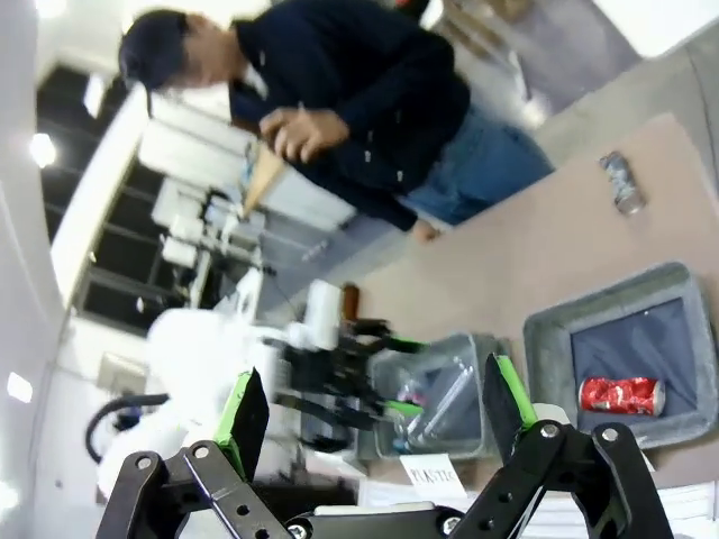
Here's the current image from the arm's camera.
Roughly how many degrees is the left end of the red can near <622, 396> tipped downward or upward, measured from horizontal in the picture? 3 degrees upward
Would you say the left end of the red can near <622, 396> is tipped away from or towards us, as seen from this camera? away from us
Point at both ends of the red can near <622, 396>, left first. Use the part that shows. <578, 393> and <665, 398>
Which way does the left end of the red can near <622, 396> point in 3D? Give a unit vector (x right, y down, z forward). [-0.57, 0.10, 0.82]
